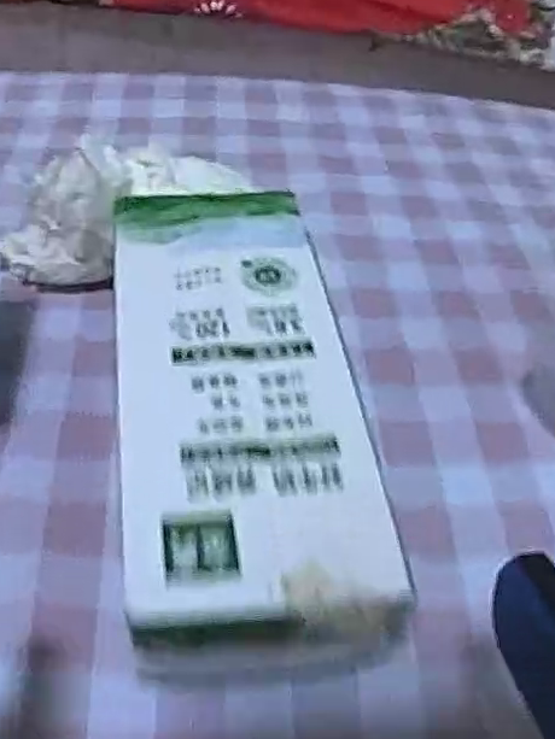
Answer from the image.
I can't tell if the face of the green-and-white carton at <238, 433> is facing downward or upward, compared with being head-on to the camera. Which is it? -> Up.
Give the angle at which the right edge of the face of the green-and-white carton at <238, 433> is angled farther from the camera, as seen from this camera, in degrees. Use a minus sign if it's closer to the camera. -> 4
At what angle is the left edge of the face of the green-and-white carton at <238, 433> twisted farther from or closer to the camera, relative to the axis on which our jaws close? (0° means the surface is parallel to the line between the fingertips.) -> 1° closer.
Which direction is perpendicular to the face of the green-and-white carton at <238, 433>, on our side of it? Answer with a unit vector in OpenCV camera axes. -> (0.10, -0.66, -0.74)
